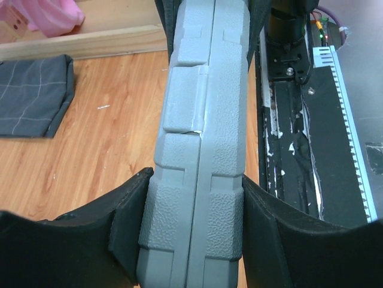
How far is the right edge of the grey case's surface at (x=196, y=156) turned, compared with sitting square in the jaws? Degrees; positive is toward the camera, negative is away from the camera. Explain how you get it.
Normal (right, down, forward): (-0.06, -0.36, -0.93)
Line between the fingertips: (1.00, 0.02, -0.02)
Result: 2
